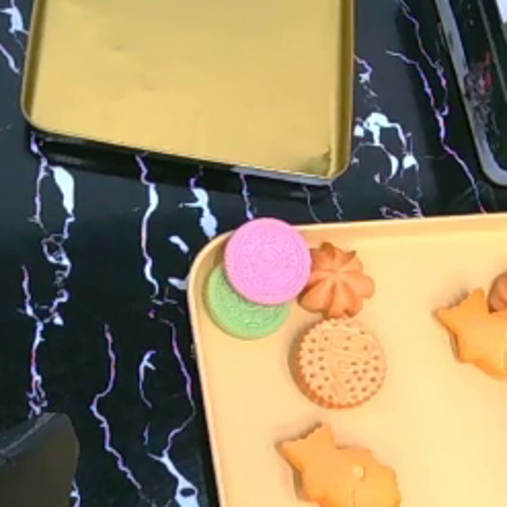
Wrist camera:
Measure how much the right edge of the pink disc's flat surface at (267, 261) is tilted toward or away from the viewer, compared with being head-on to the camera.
Away by 12°

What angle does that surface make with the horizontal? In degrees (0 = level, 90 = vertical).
7°

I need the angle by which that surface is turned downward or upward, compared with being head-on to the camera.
Up by 16°

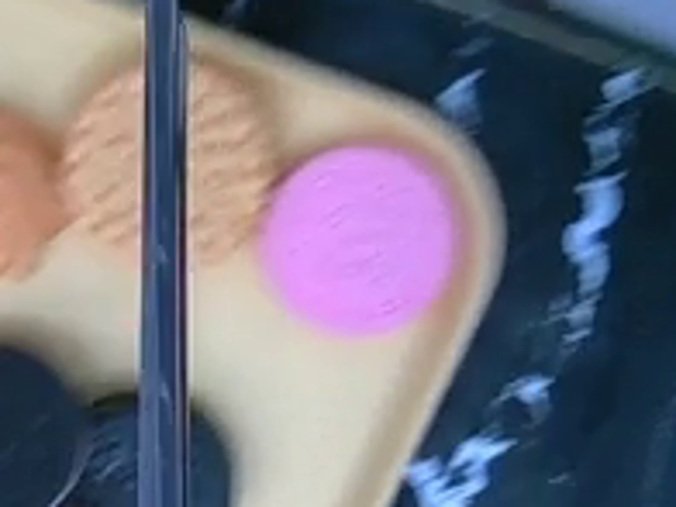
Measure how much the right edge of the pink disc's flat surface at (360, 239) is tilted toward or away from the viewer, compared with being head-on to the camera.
Away by 4°

